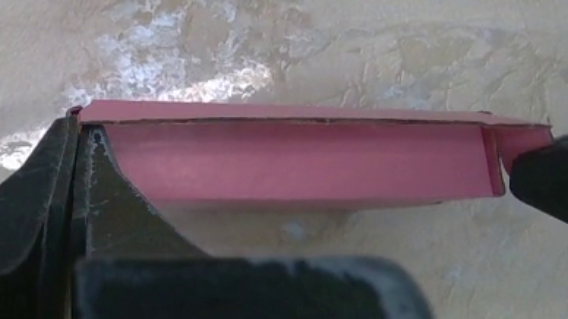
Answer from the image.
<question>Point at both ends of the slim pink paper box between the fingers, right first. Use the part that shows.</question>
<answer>(554, 162) and (78, 151)</answer>
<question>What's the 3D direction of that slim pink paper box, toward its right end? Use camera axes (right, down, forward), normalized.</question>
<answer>x=0.89, y=0.00, z=0.46</answer>
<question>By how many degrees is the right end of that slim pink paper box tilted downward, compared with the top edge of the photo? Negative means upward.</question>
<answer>1</answer>
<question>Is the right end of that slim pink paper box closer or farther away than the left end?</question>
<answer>Farther away</answer>
